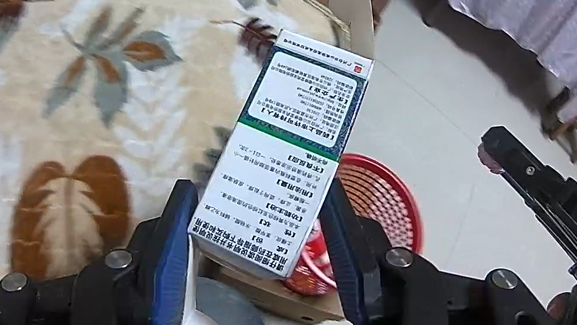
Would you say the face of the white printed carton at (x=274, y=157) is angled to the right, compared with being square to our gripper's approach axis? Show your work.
Normal (right, down, forward): x=-0.07, y=-0.21, z=-0.98
Fingers: x=-0.09, y=-0.44, z=0.90
Result: no
